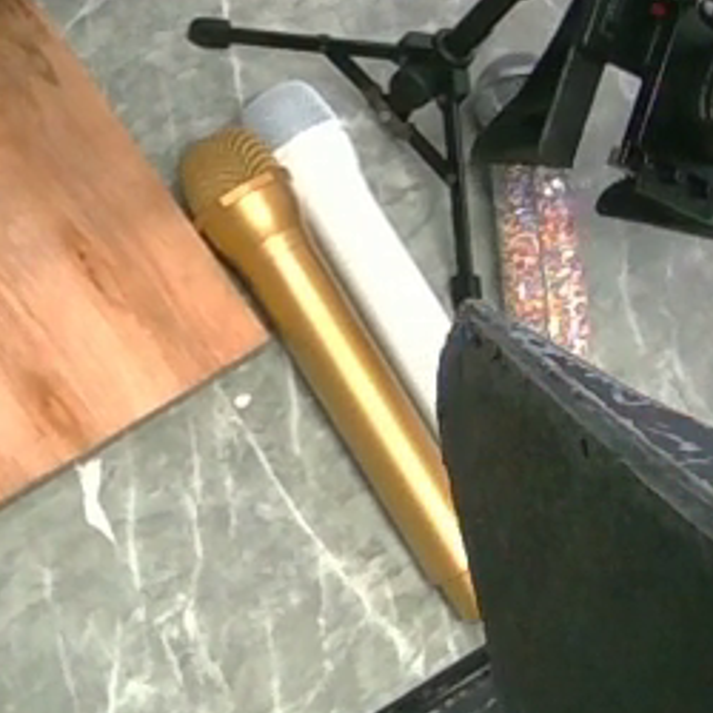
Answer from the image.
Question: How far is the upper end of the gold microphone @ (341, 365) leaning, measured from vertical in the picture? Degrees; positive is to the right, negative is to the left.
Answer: -30

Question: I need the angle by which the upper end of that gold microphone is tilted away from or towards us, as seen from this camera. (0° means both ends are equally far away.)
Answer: 1° towards us

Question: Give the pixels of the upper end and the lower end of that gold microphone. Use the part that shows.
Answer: (207, 136) and (486, 615)

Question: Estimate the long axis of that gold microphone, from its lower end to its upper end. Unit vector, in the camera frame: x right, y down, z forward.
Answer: (-0.50, -0.87, -0.02)

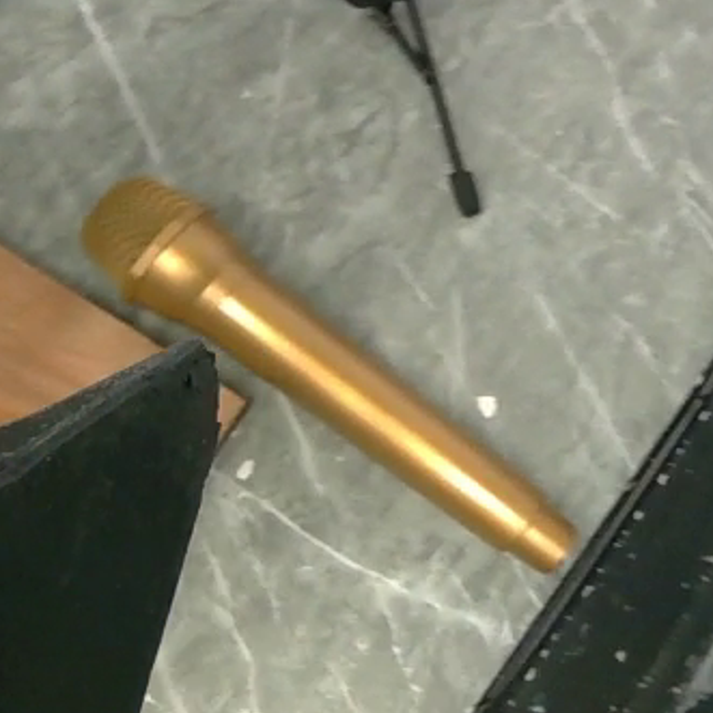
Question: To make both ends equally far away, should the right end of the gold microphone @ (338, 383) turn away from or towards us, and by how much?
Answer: turn it 3° towards us

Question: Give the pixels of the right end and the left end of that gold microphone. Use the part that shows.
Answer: (568, 557) and (99, 201)

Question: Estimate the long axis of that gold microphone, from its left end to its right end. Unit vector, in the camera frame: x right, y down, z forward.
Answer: (0.79, 0.61, 0.05)

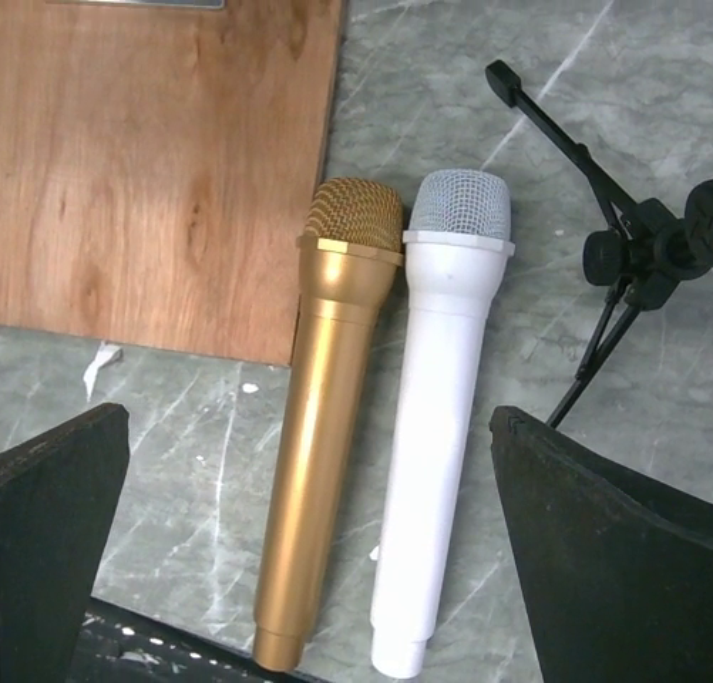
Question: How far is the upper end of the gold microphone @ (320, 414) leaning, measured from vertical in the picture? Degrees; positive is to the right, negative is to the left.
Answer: 10

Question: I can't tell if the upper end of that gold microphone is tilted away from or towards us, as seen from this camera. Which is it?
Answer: towards us

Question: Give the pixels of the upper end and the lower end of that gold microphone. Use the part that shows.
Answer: (363, 180) and (273, 670)

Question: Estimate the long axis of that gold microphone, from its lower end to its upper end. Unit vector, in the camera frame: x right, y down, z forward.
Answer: (0.18, -0.97, -0.13)

